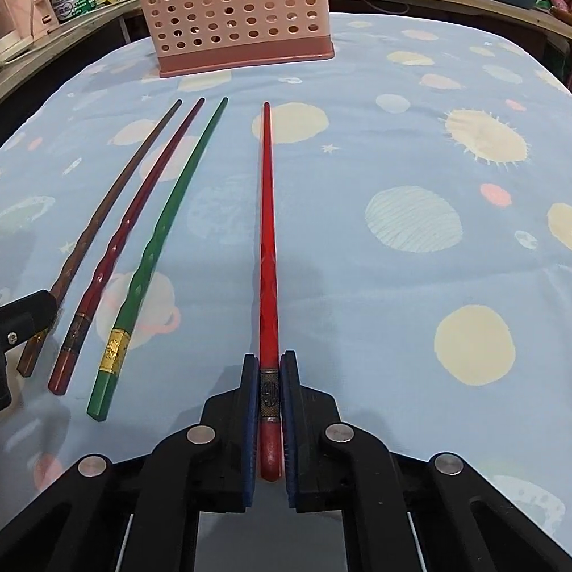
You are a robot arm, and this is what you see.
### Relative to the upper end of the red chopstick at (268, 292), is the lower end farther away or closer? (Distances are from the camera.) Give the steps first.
Ends: lower (271, 481); upper (266, 102)
Axis, upper to lower (right, down, forward): x=0.04, y=0.81, z=-0.59
Result: Closer

